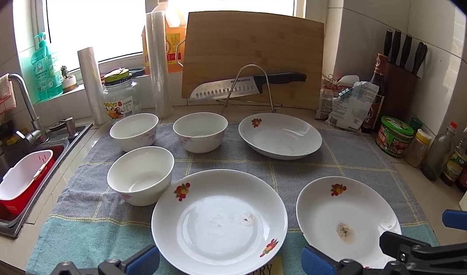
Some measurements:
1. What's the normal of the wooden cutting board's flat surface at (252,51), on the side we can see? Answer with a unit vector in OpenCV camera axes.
x=-0.08, y=0.15, z=-0.99
